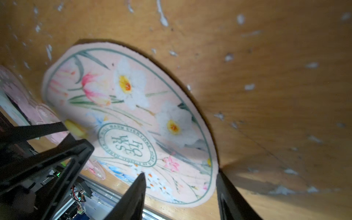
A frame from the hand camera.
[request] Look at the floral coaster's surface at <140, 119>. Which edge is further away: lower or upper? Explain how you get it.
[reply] Normal (right, down, forward): [-0.41, 0.48, -0.77]
Result: the lower edge
